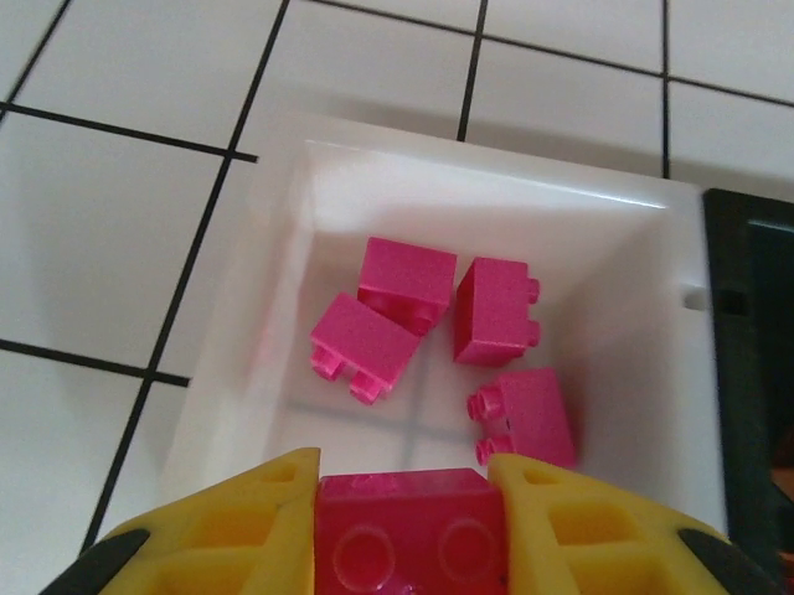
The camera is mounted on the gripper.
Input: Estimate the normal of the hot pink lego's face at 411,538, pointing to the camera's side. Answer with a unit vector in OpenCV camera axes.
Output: [0.09, -0.15, -0.98]
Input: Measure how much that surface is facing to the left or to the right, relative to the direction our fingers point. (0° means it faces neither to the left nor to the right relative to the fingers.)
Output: 6 deg right.
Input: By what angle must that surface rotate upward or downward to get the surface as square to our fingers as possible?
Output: Turn it 35 deg down.
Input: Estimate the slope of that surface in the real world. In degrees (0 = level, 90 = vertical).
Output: 11 deg.
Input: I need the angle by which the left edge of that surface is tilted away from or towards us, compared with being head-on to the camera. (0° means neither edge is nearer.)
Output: 7 deg towards.
